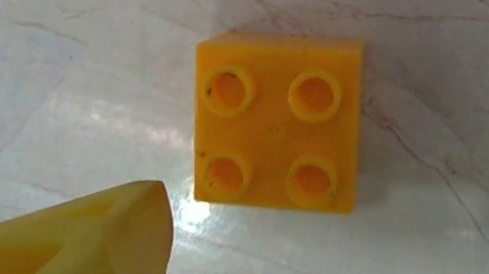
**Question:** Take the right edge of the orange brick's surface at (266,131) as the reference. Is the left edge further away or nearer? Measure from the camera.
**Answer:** Further away.

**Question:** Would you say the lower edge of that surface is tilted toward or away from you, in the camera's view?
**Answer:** Away.

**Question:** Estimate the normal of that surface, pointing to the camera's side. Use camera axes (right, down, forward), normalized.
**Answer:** [-0.27, 0.32, -0.91]

